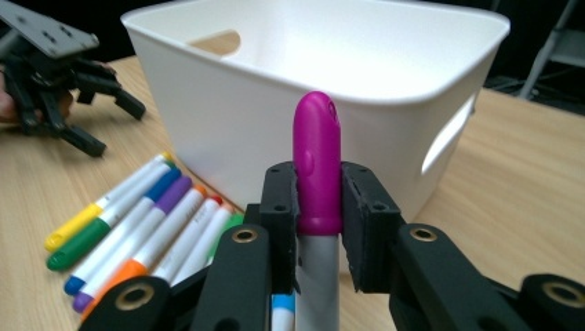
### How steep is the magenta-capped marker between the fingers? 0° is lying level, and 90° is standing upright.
32°

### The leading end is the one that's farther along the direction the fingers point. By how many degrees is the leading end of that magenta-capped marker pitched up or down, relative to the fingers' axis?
54° up

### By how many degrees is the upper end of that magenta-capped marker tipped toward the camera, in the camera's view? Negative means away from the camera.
-20

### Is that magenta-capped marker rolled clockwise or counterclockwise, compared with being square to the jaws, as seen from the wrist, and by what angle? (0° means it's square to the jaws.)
3° counterclockwise

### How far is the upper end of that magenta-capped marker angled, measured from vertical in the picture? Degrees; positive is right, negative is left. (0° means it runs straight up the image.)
-5

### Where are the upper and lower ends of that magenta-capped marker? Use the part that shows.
column 313, row 91 and column 325, row 235

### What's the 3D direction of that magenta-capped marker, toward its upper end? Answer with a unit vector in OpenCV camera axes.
[-0.05, -0.95, 0.32]

